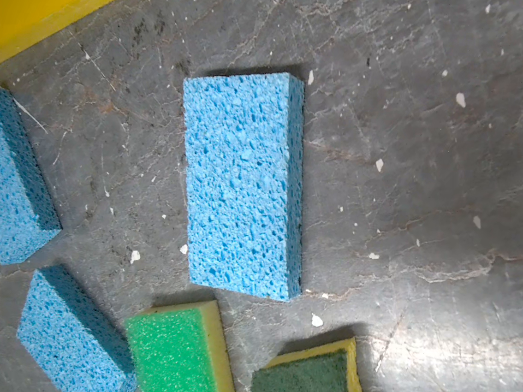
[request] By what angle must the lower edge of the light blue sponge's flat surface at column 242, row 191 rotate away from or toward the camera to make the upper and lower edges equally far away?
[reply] 0°
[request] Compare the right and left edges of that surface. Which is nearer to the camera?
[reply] right
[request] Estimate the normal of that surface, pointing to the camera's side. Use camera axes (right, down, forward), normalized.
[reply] [-0.63, 0.01, -0.78]
